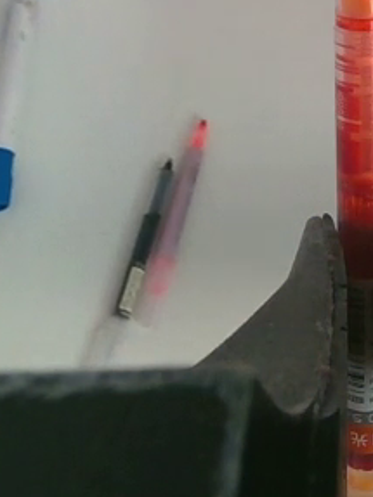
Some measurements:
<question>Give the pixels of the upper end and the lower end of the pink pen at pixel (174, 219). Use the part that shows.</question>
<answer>(202, 119) and (144, 323)</answer>
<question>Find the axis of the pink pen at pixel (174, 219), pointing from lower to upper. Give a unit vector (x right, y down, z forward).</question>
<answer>[0.23, -0.90, 0.36]</answer>
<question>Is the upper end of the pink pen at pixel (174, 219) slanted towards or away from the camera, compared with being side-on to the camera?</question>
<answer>away</answer>
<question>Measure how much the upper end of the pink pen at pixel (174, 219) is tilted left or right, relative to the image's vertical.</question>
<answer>right by 16°</answer>
